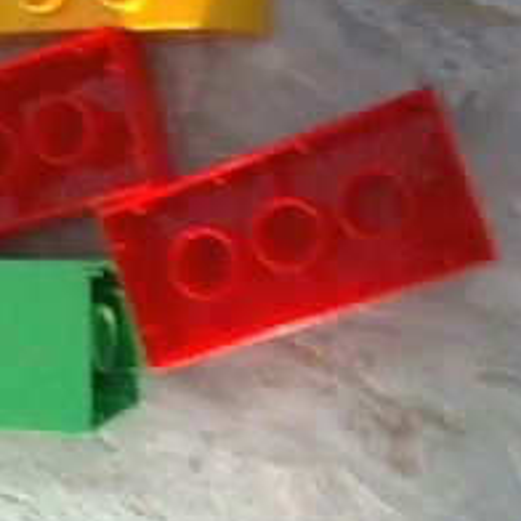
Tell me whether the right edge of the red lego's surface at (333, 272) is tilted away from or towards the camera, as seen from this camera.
Towards
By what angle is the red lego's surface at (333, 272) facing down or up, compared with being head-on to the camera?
1° up
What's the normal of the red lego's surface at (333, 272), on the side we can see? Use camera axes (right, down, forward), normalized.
x=-0.22, y=-0.03, z=-0.97
